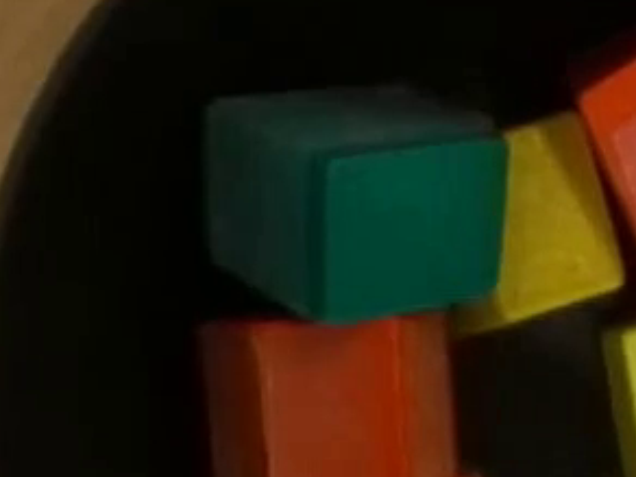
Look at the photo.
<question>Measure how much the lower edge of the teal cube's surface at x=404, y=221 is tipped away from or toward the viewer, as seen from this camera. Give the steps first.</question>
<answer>Normal (right, down, forward): x=0.43, y=0.25, z=-0.86
Result: away from the viewer by 16 degrees</answer>
